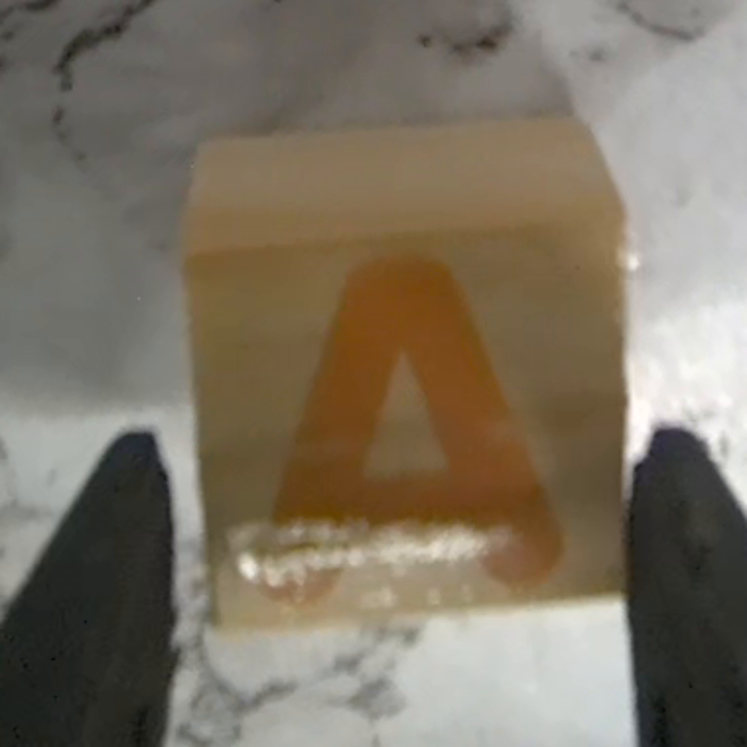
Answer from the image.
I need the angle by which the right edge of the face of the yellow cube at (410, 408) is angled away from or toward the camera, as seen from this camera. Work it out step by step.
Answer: Normal (right, down, forward): (0.05, 0.55, -0.83)
Result: 5° away.
